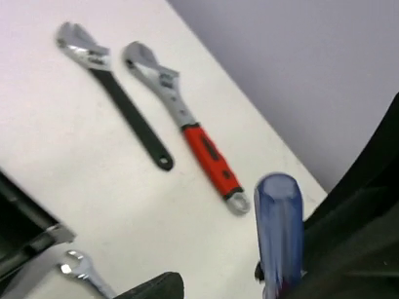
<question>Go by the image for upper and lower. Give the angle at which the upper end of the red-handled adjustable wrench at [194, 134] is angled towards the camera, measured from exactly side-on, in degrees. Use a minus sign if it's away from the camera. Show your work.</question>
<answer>Ends: upper [134, 41]; lower [245, 212]
Axis, lower to upper (right, down, forward): x=-0.51, y=-0.81, z=0.30
Result: -20</answer>
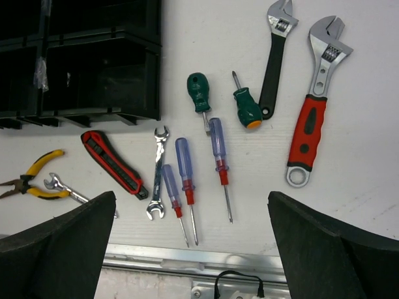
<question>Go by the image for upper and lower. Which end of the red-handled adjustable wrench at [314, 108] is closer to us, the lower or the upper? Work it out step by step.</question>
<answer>Ends: lower [293, 186]; upper [338, 15]
Axis, upper to lower (right, down, forward): x=-0.28, y=0.95, z=-0.11
Result: Lower.</answer>
